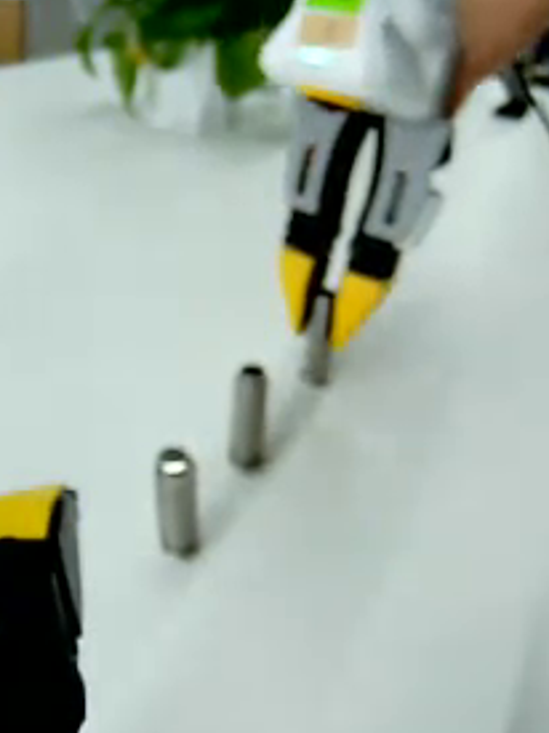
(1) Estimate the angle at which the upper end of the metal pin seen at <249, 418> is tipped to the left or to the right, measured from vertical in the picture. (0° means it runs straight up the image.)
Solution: to the right by 4°
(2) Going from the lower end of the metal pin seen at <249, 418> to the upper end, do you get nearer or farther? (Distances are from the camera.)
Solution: nearer
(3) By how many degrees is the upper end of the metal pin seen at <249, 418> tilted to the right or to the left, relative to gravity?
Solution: 0°
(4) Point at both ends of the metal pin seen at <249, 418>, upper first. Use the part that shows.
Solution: <253, 366> and <245, 470>
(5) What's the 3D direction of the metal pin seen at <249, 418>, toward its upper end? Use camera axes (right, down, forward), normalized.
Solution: (0.09, -0.78, -0.62)
